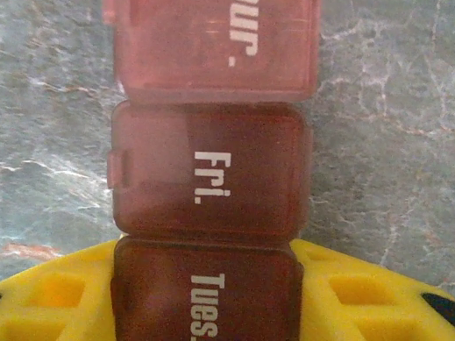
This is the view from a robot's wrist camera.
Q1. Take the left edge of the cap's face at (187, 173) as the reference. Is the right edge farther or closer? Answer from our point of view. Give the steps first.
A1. Normal (right, down, forward): [-0.09, 0.25, -0.96]
Result: Closer.

